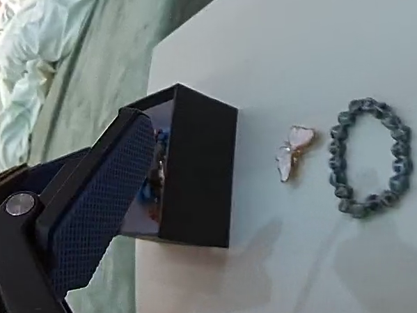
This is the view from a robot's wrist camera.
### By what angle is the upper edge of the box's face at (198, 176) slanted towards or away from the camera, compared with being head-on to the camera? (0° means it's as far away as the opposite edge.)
7 degrees away from the camera

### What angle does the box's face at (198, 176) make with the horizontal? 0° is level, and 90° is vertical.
89 degrees

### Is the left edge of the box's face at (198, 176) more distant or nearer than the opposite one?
nearer

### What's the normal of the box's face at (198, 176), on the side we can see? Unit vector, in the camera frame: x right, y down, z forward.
(0.59, -0.14, -0.79)

